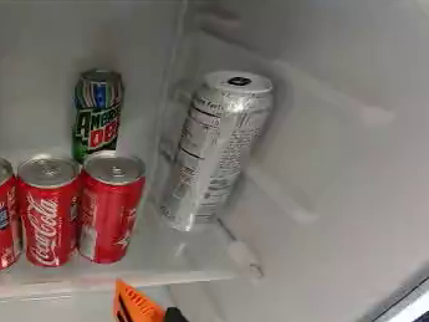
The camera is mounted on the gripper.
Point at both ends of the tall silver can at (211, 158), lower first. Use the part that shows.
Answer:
(182, 230) and (245, 72)
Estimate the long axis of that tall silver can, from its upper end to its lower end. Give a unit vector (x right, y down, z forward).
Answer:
[-0.28, 0.85, 0.44]
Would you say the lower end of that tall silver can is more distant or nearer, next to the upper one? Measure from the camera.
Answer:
More distant.
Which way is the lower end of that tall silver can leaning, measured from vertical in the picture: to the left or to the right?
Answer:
Left.
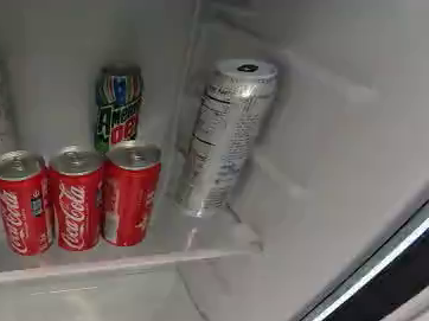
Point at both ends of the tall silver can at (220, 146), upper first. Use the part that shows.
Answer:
(249, 59) and (195, 216)
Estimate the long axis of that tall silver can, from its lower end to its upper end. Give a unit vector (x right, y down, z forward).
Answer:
[0.22, -0.87, -0.43]
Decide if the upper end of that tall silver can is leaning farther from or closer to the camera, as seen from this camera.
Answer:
Closer.
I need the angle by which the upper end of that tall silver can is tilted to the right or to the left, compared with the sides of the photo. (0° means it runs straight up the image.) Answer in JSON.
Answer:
{"direction": "right", "degrees": 19}
